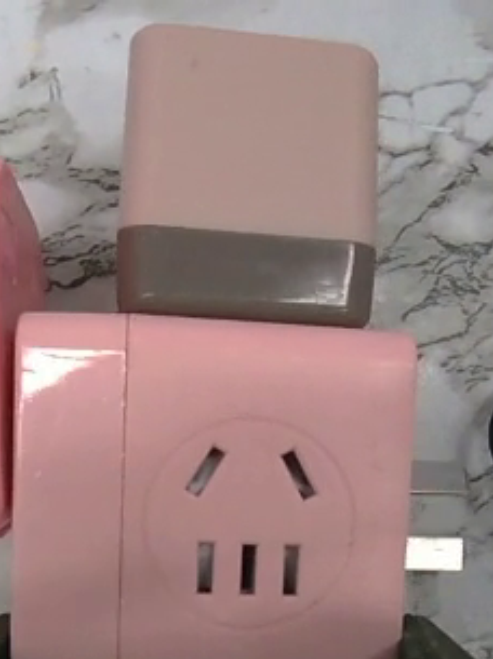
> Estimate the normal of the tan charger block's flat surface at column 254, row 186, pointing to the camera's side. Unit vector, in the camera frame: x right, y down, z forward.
[0.09, -0.24, -0.97]
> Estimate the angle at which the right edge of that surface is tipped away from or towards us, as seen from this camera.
away by 6 degrees
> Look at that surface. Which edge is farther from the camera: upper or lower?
upper
